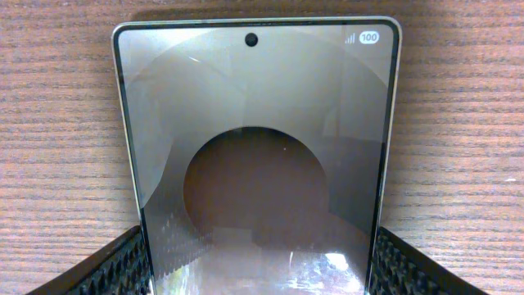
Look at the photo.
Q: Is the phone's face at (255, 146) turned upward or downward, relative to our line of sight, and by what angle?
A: 16° down
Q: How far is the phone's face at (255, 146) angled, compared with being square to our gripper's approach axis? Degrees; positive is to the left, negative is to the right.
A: 1
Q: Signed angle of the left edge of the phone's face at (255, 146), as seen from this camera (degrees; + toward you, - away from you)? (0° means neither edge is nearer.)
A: -3
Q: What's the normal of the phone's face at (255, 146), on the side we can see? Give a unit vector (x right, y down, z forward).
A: [-0.03, 0.28, -0.96]
